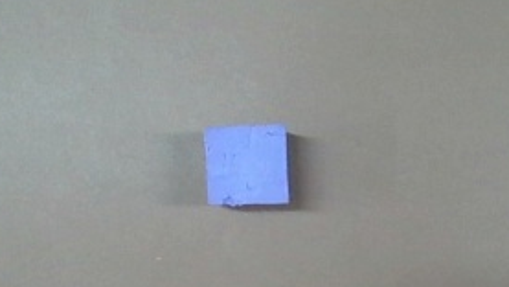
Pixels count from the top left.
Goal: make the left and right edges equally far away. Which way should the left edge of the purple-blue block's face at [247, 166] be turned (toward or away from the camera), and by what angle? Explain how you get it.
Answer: Normal (right, down, forward): [-0.07, -0.06, -1.00]
Result: turn it toward the camera by 5 deg
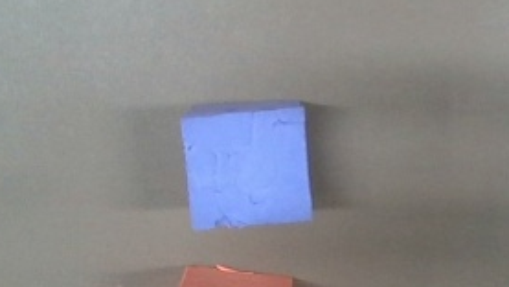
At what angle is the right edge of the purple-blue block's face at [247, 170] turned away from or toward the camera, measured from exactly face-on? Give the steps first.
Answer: Normal (right, down, forward): [-0.01, 0.15, -0.99]
Result: toward the camera by 1 deg
